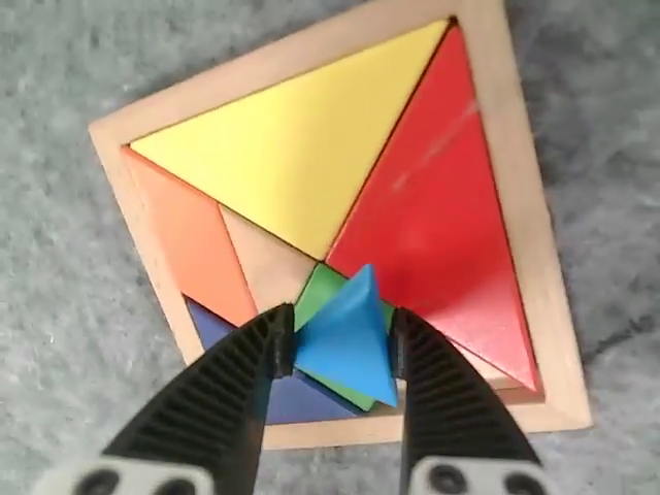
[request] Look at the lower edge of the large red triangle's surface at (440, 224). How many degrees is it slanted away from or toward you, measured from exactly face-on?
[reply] Away by 18°.
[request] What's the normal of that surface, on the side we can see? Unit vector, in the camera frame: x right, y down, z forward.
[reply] (-0.33, 0.35, -0.88)
